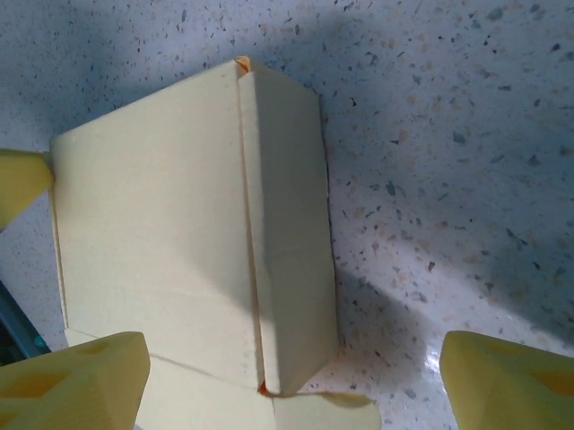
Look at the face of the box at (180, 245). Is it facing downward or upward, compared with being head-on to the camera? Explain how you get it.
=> Normal (right, down, forward): [-0.59, 0.07, -0.80]
Result: Downward.
